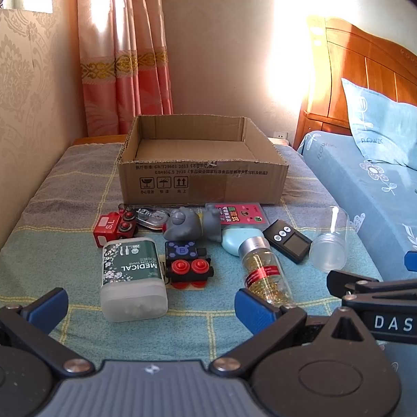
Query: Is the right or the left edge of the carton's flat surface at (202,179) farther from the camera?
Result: right
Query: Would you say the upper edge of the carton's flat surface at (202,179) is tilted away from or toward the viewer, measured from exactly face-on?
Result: toward
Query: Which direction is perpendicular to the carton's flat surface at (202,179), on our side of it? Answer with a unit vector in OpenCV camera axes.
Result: [0.14, 0.61, -0.78]
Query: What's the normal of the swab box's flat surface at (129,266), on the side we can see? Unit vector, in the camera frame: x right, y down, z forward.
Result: [0.07, -0.81, -0.58]
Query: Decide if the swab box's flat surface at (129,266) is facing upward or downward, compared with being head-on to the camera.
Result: up
